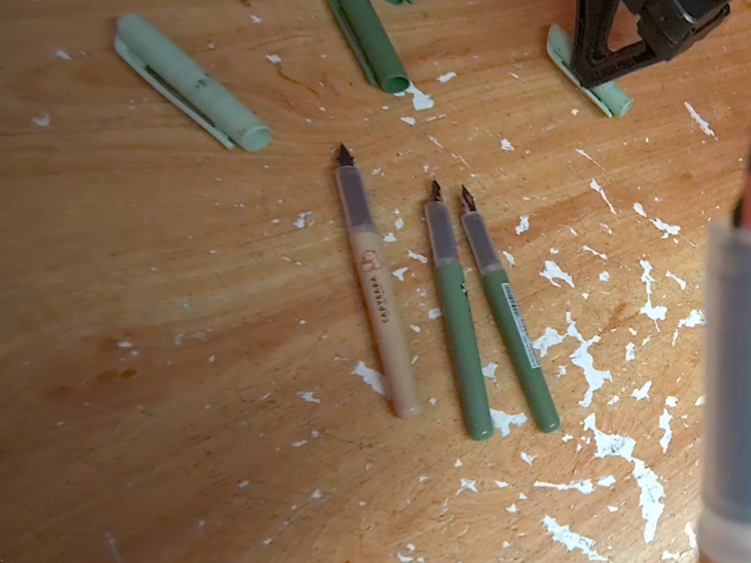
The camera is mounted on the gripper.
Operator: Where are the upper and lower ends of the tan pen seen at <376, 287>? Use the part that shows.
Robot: <340, 143> and <409, 416>
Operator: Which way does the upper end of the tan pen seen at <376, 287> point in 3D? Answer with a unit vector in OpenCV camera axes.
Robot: [-0.18, -0.93, 0.33]
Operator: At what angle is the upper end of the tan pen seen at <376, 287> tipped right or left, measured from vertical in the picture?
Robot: left by 14 degrees
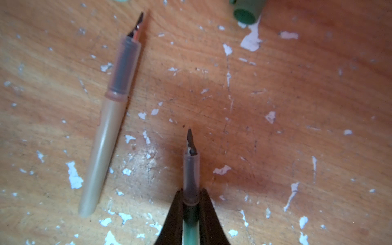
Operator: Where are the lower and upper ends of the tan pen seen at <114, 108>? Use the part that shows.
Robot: <85, 217> and <140, 11>
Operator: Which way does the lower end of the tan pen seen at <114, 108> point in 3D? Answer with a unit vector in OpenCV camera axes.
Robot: [-0.39, 0.89, 0.23]
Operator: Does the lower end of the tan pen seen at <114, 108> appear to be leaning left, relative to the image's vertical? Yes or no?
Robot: yes
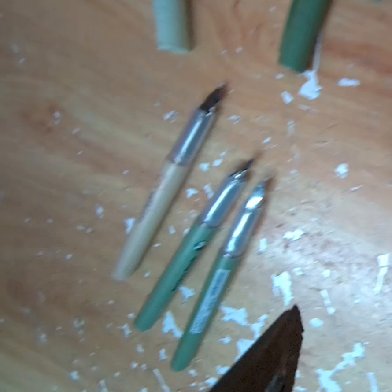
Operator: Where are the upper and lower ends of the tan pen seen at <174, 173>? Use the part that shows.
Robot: <220, 84> and <118, 279>
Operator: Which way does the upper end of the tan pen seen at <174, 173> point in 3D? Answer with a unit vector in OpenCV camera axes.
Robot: [0.35, -0.78, -0.52]
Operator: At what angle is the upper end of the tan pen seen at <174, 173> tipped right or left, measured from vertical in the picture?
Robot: right by 28 degrees
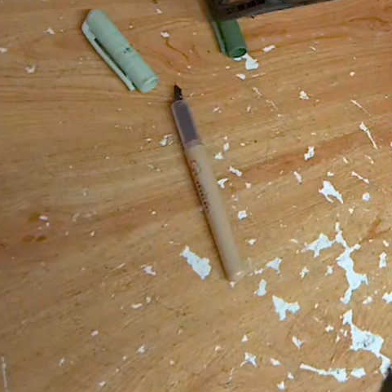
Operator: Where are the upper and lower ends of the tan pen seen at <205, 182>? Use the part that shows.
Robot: <173, 87> and <237, 277>
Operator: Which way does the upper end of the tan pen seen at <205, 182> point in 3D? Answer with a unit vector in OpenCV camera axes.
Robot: [-0.32, -0.89, 0.32]
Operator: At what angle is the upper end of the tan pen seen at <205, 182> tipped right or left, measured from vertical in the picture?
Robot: left by 19 degrees
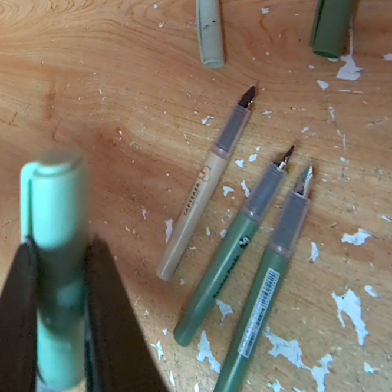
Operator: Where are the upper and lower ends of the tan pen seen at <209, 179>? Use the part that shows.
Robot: <254, 85> and <160, 278>
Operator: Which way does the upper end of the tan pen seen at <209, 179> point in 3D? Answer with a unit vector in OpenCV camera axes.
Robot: [0.48, -0.85, -0.21]
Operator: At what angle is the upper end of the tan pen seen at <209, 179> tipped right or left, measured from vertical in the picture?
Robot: right by 26 degrees
